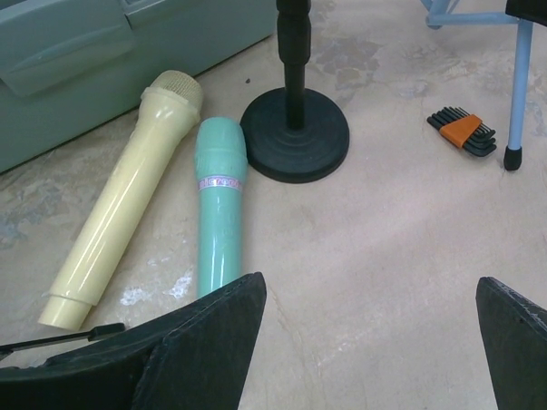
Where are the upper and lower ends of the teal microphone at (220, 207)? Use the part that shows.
(222, 117) and (218, 296)

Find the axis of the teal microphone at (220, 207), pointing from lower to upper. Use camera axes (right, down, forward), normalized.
x=-0.02, y=-0.94, z=0.34

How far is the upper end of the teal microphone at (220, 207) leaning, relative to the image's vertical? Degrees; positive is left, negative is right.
-1

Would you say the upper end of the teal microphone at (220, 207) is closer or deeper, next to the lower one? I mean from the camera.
deeper

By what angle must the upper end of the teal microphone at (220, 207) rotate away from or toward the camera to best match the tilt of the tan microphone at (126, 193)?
turn it toward the camera by 4 degrees

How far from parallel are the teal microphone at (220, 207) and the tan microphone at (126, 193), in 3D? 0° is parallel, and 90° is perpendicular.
19 degrees

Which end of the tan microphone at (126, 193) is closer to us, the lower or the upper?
the lower end

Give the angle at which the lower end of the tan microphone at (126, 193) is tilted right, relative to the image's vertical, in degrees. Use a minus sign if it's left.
-27

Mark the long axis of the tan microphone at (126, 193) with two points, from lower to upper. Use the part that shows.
(59, 327) and (186, 74)

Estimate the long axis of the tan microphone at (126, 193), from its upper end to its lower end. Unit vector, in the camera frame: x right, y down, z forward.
x=-0.30, y=0.90, z=-0.31

